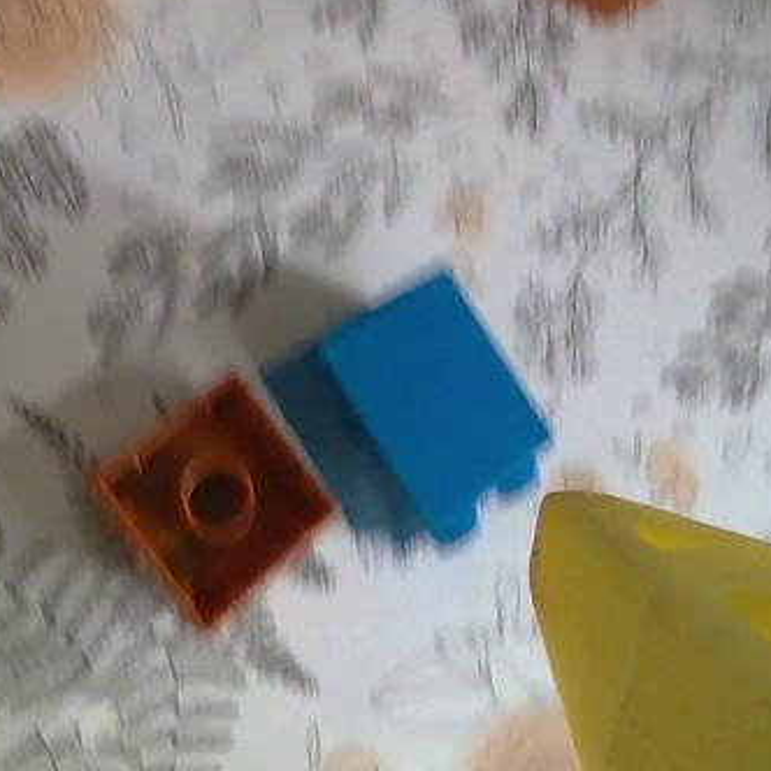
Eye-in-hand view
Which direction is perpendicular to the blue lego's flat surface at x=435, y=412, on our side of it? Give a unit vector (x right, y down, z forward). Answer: (0.44, -0.16, -0.88)
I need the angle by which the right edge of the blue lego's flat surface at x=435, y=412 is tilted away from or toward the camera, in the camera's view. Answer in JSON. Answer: {"direction": "away", "degrees": 29}
